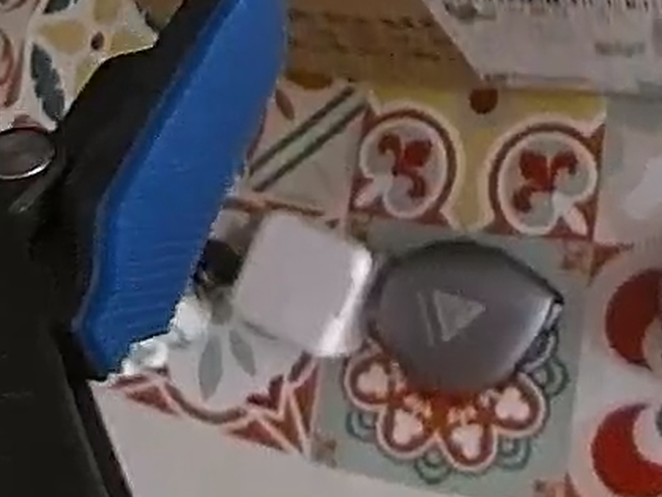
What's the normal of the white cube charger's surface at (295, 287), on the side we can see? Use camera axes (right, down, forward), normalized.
(-0.42, -0.10, -0.90)

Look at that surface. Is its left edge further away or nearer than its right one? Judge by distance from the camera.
further away

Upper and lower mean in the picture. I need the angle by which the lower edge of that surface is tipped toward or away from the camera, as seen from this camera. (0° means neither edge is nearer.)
4 degrees toward

